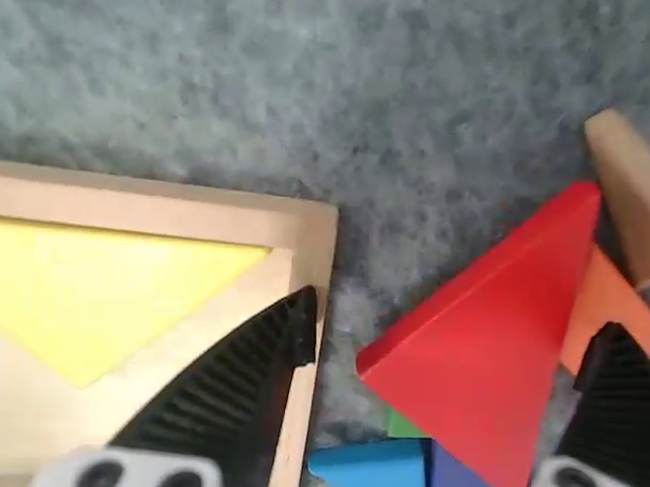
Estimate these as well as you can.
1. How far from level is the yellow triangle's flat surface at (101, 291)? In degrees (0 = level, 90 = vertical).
1 degree
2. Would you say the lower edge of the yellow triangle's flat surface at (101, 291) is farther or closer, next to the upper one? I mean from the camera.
farther
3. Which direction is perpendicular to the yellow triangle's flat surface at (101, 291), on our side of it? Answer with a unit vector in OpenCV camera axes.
[-0.05, 0.50, -0.87]
